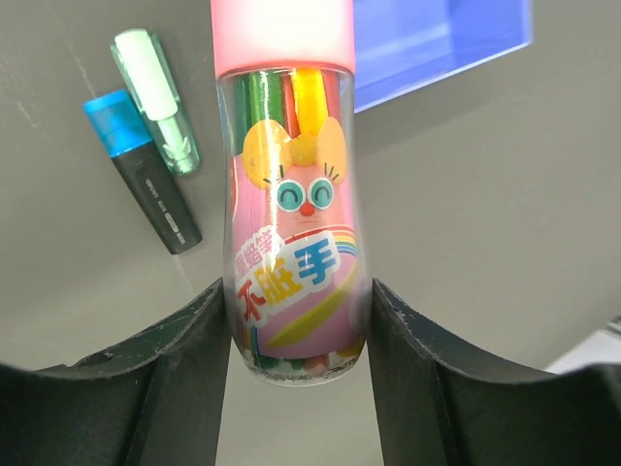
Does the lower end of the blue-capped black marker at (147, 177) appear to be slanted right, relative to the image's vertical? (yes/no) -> yes
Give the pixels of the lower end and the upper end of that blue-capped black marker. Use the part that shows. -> (187, 249) and (101, 96)
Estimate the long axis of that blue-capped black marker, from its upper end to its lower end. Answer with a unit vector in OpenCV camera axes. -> x=0.34, y=0.85, z=0.41
